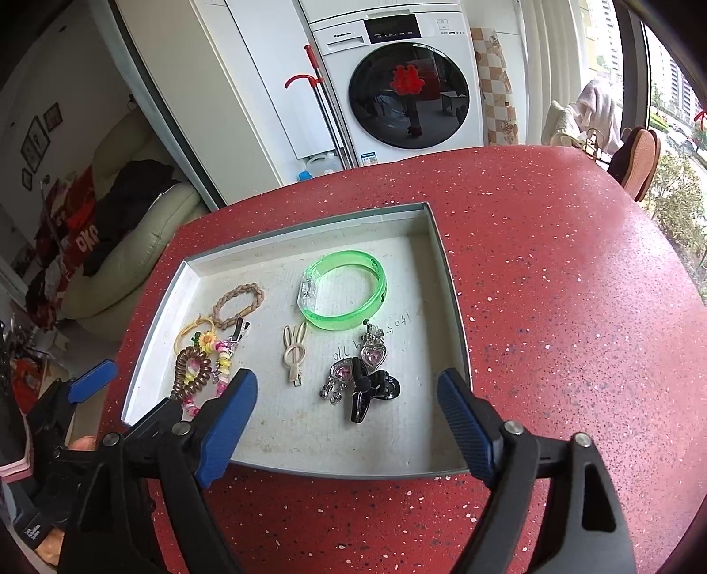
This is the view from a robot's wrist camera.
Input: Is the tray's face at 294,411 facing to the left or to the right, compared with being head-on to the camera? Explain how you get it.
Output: Normal (right, down, forward): (-0.26, -0.61, -0.75)
Result: Left
